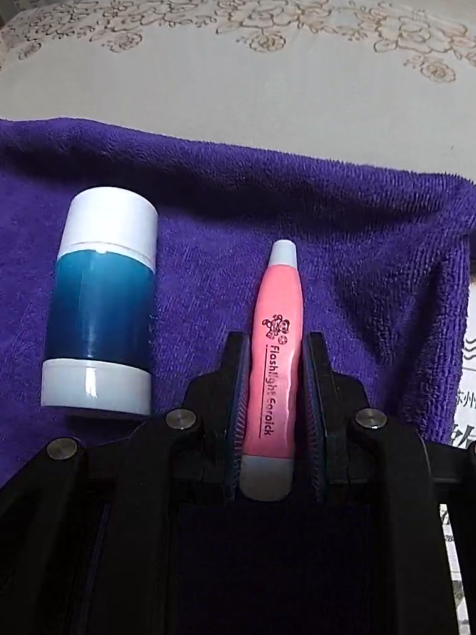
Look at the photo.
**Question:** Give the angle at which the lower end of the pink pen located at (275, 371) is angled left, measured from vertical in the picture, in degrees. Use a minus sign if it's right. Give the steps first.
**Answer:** Ends: lower (268, 501); upper (281, 239)
Result: 3

